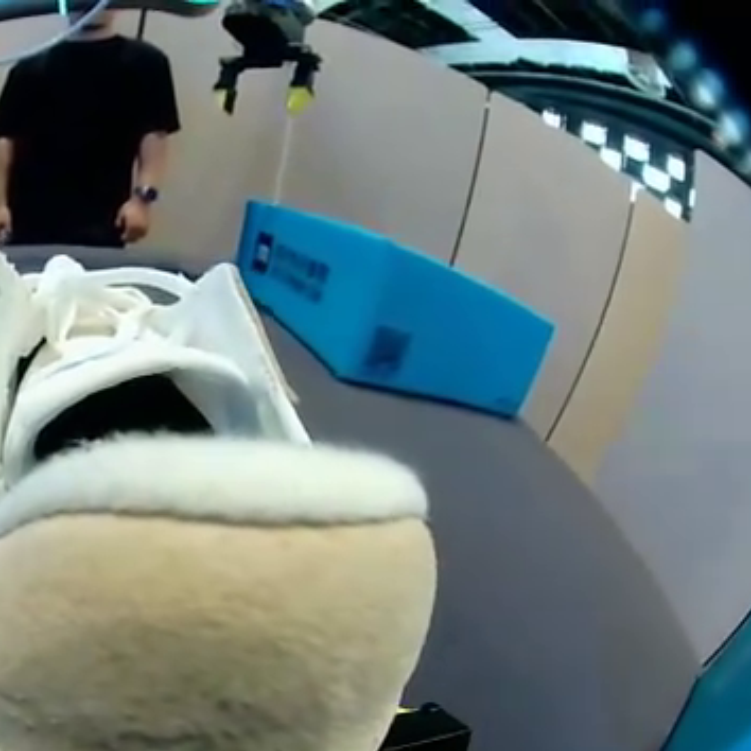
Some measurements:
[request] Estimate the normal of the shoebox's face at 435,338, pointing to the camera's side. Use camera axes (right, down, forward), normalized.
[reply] x=0.51, y=0.45, z=-0.74
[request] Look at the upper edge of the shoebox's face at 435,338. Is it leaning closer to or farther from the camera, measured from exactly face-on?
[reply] closer
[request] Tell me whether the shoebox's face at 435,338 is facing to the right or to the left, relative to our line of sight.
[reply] right
